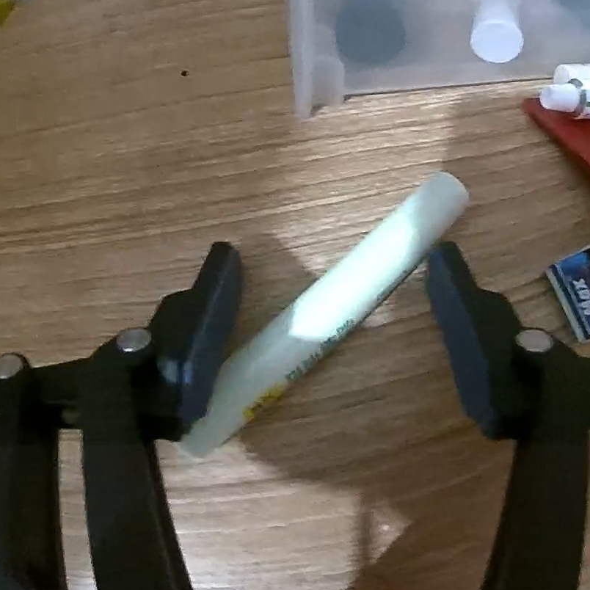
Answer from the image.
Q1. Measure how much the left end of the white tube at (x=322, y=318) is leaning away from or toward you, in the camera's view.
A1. 9 degrees toward me.

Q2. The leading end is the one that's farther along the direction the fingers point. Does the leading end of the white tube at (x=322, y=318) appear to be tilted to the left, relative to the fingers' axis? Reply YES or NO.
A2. NO

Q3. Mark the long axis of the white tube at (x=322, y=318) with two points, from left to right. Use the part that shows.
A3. (x=178, y=444) and (x=457, y=179)

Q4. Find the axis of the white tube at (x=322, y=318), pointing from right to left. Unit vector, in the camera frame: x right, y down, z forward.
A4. (-0.72, 0.68, -0.12)

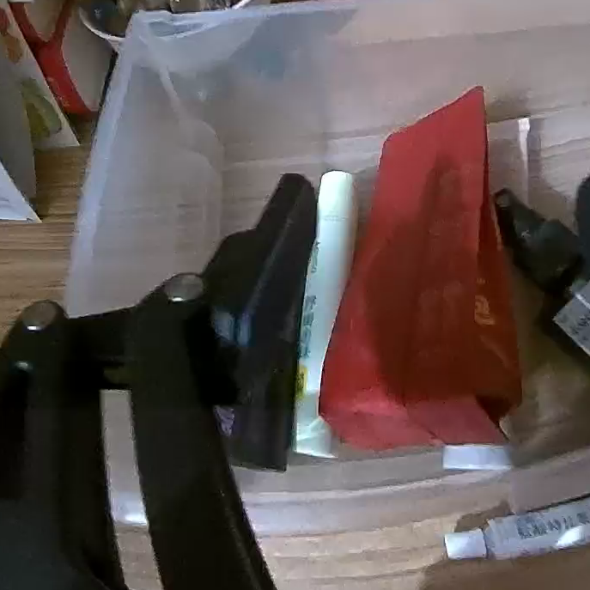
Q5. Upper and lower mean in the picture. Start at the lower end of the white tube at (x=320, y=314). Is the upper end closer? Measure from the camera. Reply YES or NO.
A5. NO

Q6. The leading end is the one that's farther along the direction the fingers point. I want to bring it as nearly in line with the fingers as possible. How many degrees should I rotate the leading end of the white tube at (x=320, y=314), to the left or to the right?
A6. Turn it 4 degrees to the left.

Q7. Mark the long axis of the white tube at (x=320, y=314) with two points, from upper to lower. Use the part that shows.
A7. (x=347, y=172) and (x=298, y=455)

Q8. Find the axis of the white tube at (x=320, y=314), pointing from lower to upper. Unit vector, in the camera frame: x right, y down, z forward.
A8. (0.21, -0.93, 0.31)

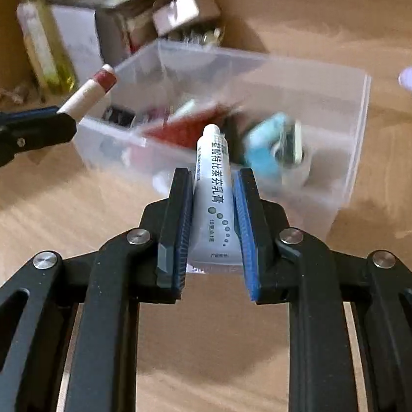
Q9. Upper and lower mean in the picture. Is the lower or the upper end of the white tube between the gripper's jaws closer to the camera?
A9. The lower end.

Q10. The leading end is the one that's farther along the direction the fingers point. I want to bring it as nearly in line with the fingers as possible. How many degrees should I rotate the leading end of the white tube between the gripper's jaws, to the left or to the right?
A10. 0 degrees.

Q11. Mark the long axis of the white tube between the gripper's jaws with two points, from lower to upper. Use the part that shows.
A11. (x=214, y=272) and (x=211, y=124)

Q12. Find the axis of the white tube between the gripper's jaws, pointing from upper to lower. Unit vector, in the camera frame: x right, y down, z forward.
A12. (0.00, 0.76, -0.65)

